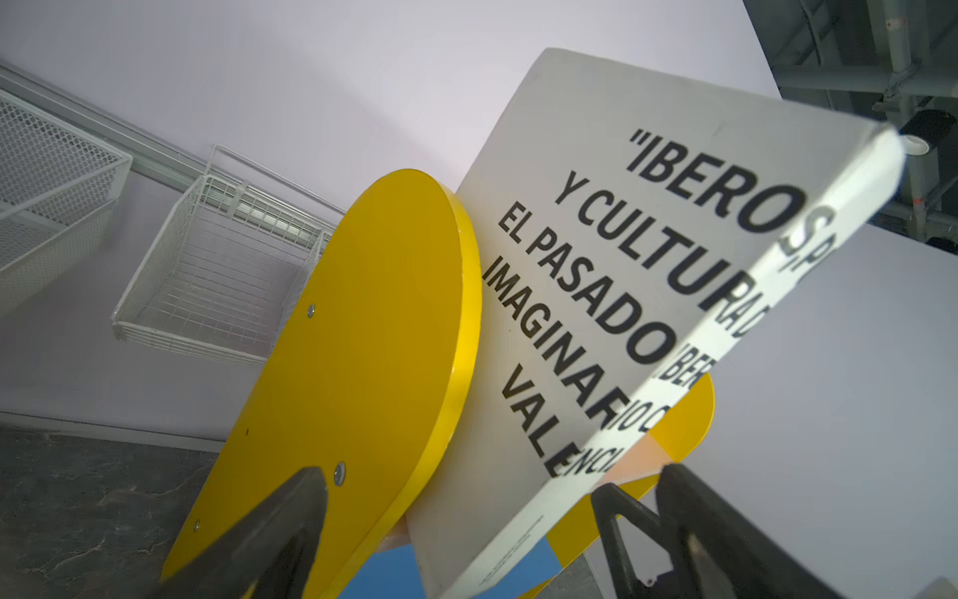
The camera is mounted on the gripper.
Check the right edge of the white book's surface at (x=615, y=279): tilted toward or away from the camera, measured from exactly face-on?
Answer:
toward
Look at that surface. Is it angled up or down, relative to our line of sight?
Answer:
up
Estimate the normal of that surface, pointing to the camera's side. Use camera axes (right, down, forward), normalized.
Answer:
x=-0.76, y=-0.28, z=-0.59
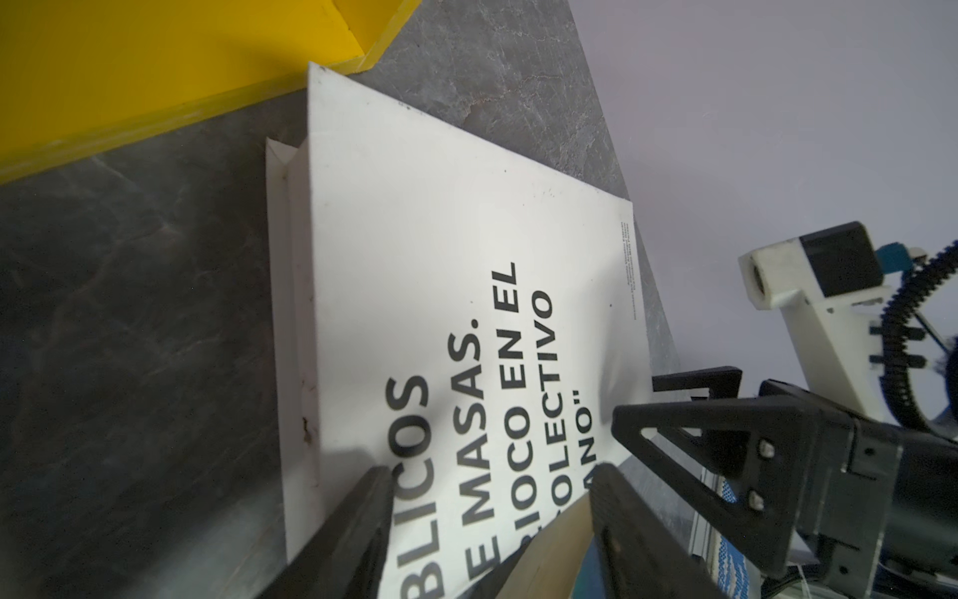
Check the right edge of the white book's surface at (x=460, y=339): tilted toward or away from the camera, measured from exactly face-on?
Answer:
away
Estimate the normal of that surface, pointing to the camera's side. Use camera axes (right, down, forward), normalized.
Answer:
x=0.68, y=-0.12, z=-0.72
